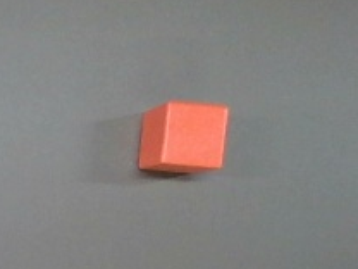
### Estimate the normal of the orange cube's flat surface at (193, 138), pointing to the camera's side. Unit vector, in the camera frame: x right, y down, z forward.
(0.42, -0.10, -0.90)

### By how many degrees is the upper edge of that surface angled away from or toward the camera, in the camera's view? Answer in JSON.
{"direction": "away", "degrees": 6}

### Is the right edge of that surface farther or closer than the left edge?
farther

